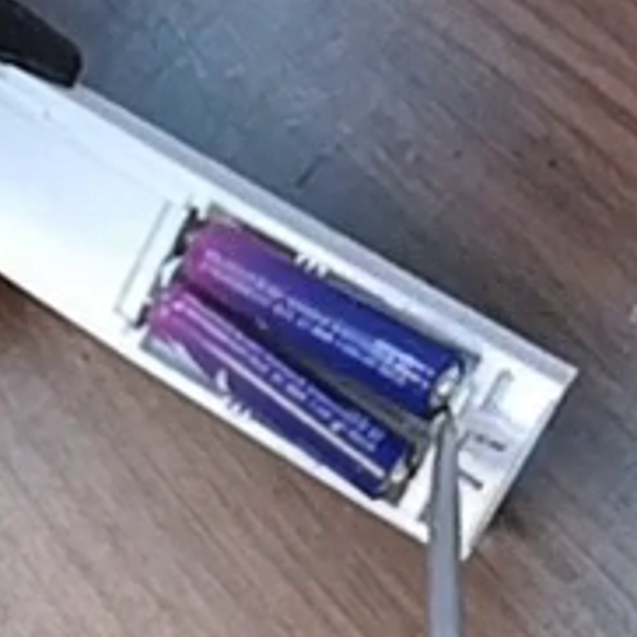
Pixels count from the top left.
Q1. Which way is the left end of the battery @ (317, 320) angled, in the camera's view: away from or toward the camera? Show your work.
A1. Ends: left (185, 243); right (451, 396)
Axis, right to left (right, down, forward): [-0.84, -0.48, 0.25]
Result: Away

